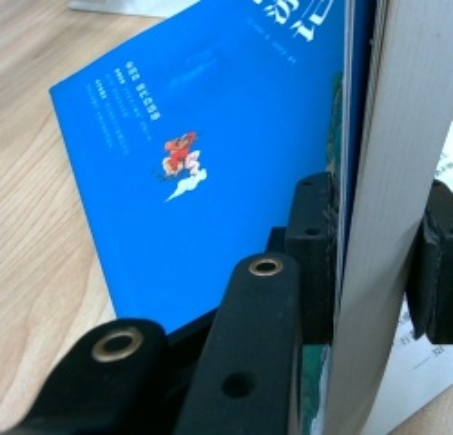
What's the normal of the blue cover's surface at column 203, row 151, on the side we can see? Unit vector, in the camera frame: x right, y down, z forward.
x=-0.51, y=-0.36, z=-0.78
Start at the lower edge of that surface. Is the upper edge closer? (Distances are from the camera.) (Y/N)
N
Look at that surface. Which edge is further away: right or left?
left
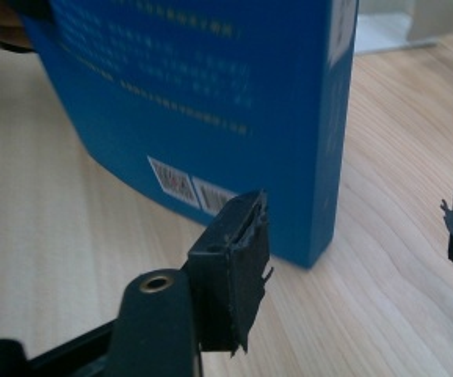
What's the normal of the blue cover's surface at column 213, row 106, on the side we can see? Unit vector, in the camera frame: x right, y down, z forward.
x=-0.61, y=0.58, z=-0.55
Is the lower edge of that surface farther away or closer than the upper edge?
farther away
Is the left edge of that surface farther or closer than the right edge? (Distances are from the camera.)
farther
